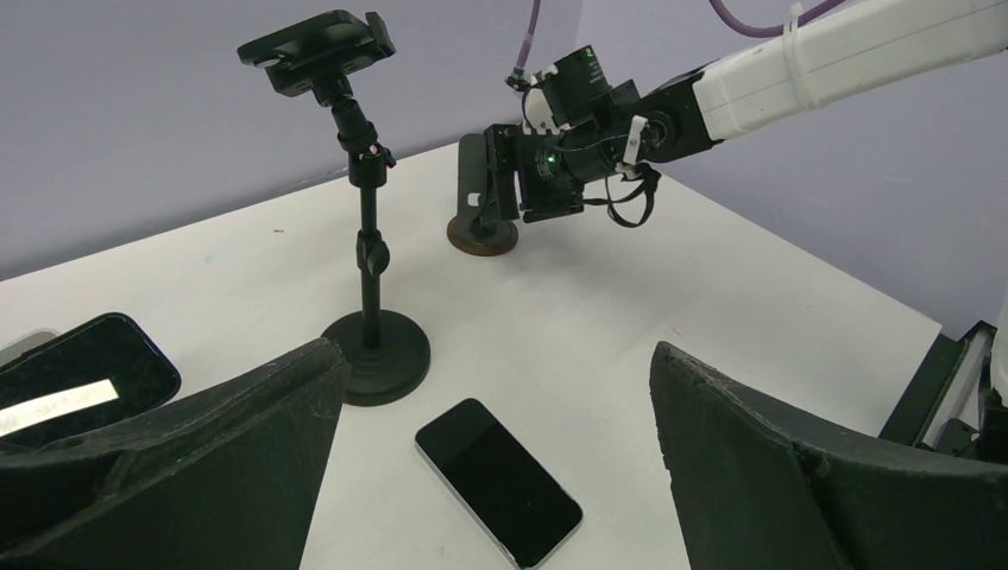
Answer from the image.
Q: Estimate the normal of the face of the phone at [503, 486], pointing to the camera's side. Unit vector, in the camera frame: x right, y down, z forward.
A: (0.11, -0.73, -0.68)
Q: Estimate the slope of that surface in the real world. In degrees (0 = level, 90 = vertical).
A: 1°
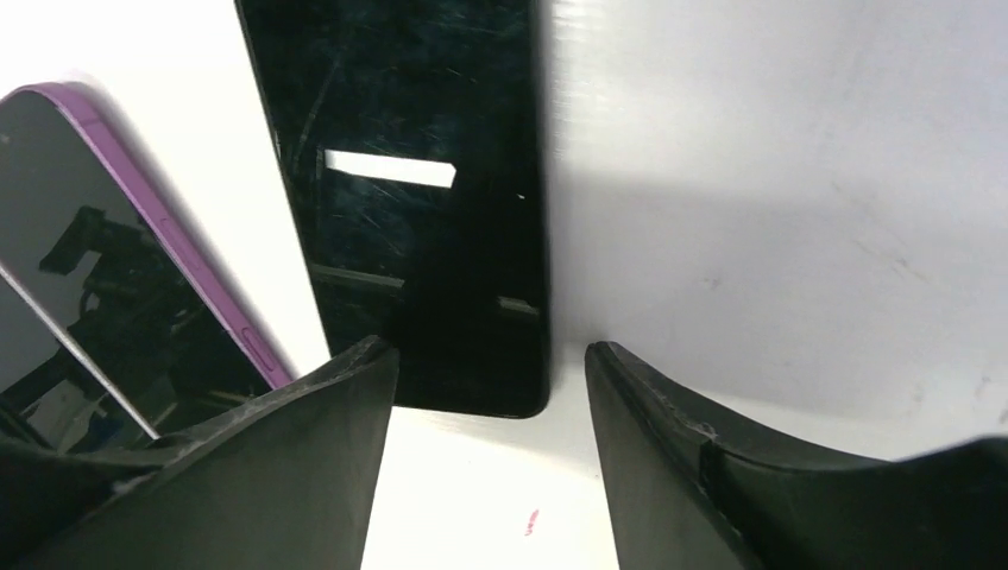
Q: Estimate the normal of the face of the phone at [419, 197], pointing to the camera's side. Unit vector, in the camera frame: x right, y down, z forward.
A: (-0.20, 0.46, -0.87)
